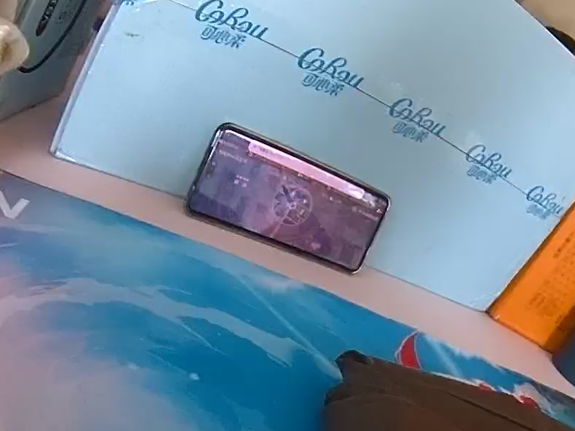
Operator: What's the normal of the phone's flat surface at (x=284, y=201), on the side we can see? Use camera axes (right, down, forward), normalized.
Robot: [0.29, 0.13, -0.95]
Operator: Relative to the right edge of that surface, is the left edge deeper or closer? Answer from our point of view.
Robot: closer
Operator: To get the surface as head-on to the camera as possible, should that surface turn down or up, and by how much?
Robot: turn it 6° up
